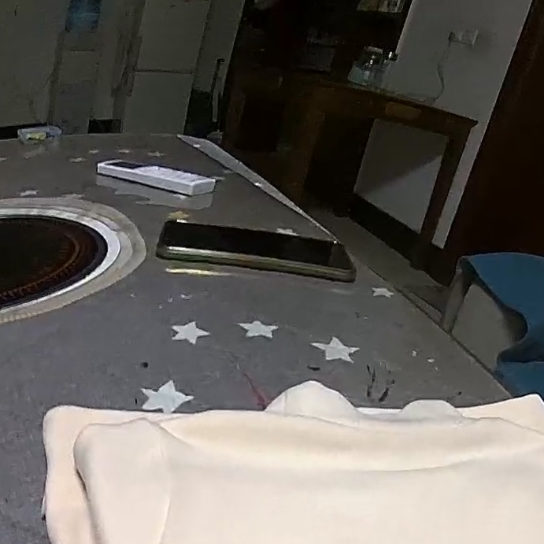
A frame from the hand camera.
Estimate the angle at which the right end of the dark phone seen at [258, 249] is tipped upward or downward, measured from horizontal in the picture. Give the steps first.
Ends: right [357, 265]; left [158, 238]
Result: downward by 8°

